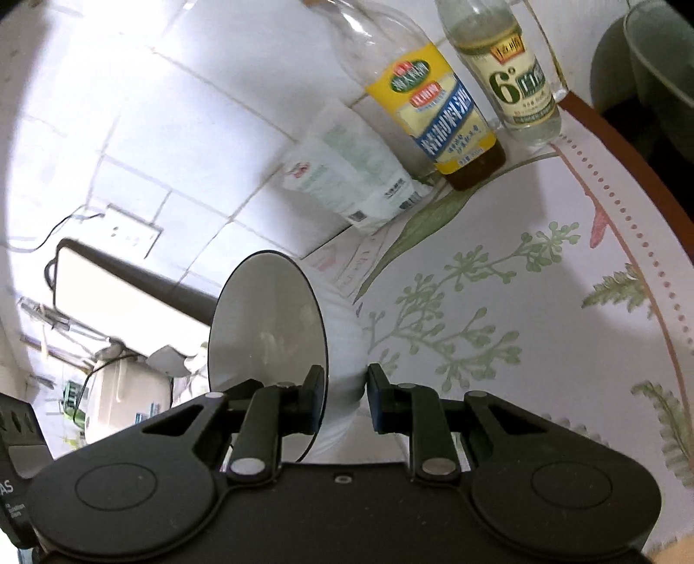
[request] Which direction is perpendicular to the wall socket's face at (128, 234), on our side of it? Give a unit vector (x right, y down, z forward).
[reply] (0.08, 0.81, -0.58)
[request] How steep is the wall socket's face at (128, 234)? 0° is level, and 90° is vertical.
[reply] 89 deg
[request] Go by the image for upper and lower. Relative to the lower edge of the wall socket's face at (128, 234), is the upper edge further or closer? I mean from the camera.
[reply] closer
